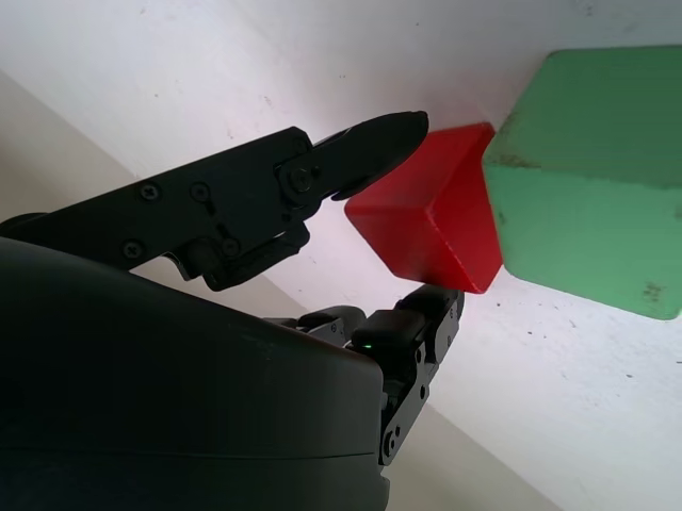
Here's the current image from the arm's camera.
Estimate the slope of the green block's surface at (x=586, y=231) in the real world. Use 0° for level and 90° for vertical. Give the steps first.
Normal (right, down, forward): x=-0.59, y=0.74, z=-0.32
Up: x=-0.58, y=0.75, z=-0.31
Result: 1 degree.
